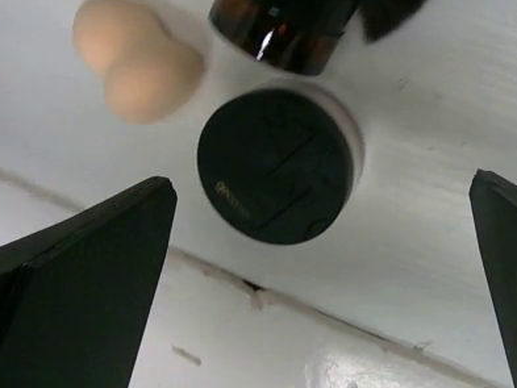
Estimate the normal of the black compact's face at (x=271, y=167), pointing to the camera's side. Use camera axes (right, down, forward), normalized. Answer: (-0.41, 0.38, -0.83)
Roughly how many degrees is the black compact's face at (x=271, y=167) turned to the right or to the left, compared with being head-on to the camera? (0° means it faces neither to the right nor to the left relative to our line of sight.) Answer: 24° left.
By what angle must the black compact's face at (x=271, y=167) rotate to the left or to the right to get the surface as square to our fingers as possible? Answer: Turn it 19° right.
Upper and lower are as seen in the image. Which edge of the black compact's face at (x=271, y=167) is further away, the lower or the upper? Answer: Lower.
